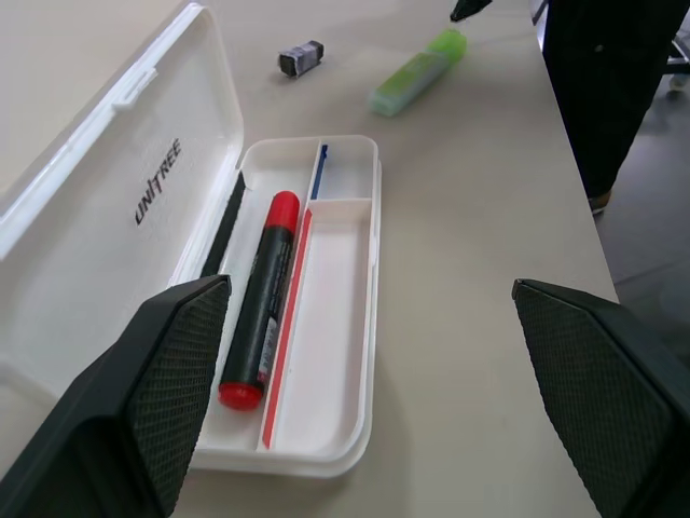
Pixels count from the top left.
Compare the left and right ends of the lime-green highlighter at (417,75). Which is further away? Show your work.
Ends: right (464,35); left (374,112)
Axis, left to right (right, down, forward): (0.59, -0.65, 0.49)
Result: right

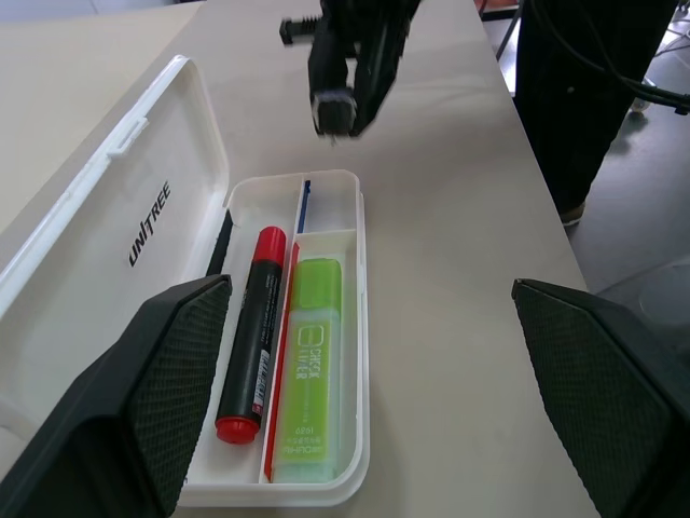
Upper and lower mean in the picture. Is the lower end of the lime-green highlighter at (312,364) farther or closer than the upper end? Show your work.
Ends: lower (302,484); upper (320,258)
Axis, upper to lower (right, down, forward): (-0.02, 0.76, -0.65)
Result: closer

